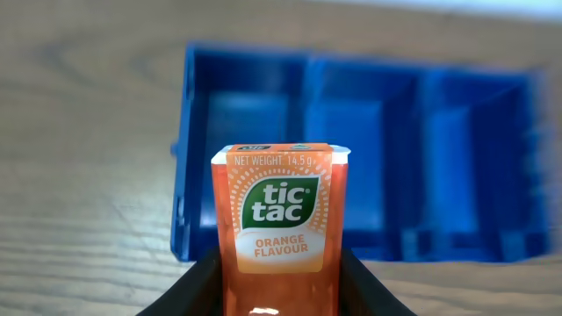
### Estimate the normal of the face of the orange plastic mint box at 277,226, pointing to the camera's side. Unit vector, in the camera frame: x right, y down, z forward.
[0.03, 0.04, -1.00]

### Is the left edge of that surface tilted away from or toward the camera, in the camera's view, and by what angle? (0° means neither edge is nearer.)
Toward by 1°.

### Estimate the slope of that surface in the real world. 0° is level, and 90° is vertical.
13°.

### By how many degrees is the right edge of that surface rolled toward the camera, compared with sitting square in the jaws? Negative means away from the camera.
-4

